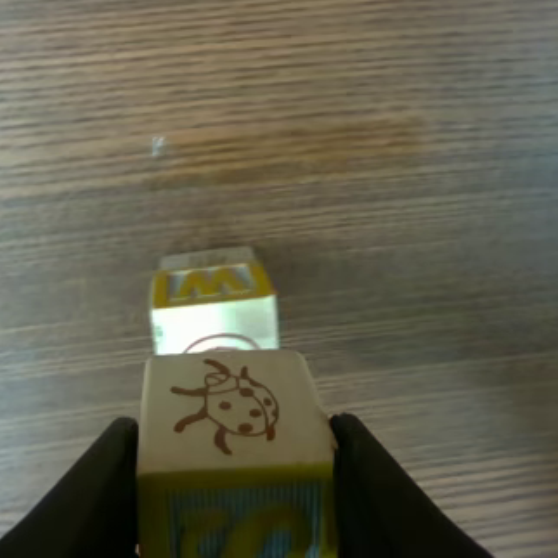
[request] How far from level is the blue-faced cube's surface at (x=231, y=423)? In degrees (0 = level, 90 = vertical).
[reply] 84 deg
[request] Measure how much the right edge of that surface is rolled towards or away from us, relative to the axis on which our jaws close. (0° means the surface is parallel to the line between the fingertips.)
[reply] 1 deg towards us
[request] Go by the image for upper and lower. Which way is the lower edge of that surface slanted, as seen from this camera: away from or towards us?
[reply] Towards us
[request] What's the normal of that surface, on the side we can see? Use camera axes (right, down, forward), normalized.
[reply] (0.03, -0.90, -0.43)
